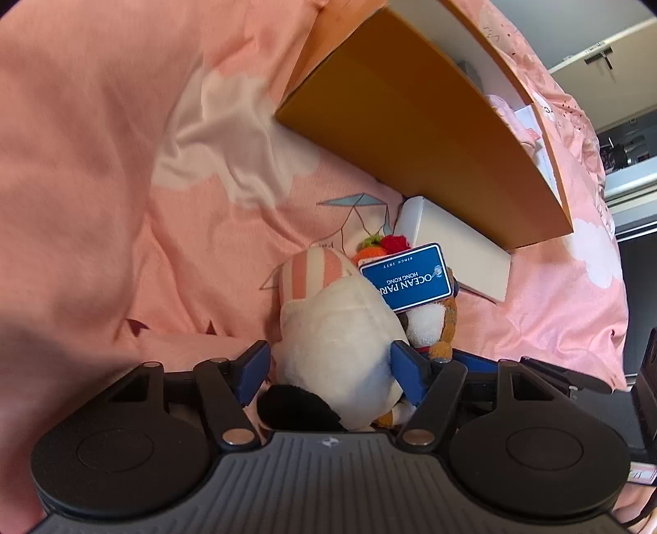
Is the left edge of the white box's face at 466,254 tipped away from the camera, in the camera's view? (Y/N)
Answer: N
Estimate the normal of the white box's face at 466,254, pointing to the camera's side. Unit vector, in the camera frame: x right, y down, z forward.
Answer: [0.44, -0.04, -0.90]
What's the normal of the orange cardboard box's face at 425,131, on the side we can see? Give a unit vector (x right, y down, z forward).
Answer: [-0.15, 0.93, -0.33]
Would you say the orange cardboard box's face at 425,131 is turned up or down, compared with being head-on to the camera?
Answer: down
